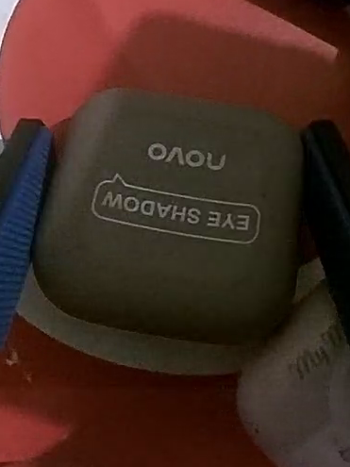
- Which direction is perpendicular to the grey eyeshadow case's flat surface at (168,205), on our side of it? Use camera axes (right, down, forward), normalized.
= [0.05, -0.27, -0.96]
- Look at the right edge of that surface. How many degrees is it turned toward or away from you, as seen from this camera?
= away from me by 3°
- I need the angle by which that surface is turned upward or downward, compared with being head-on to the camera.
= upward by 18°
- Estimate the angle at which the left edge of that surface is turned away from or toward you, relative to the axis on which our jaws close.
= toward me by 2°
